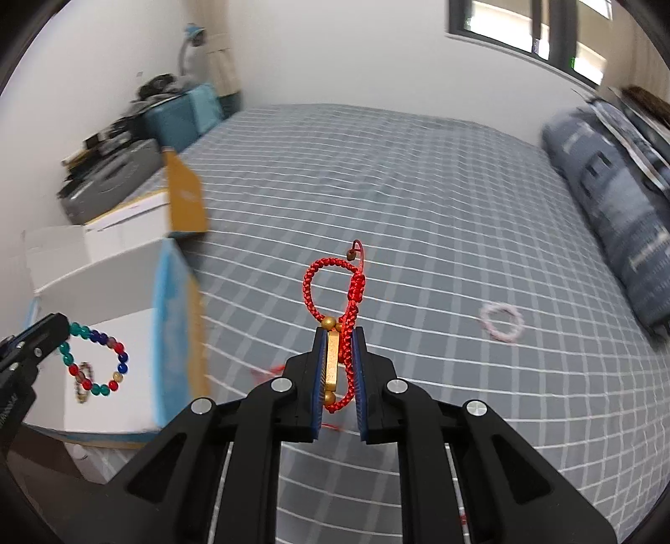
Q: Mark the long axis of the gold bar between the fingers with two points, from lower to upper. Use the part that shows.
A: (330,391) and (333,329)
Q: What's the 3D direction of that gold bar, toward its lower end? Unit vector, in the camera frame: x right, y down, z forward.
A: (-0.05, 0.83, -0.56)
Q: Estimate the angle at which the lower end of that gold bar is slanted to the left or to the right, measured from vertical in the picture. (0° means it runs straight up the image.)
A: 3 degrees to the left
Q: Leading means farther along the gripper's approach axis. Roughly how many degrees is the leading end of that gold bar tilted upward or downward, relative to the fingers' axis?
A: 41 degrees upward
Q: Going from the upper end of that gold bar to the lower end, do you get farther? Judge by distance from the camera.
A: No
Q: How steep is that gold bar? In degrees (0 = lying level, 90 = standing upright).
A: 10 degrees
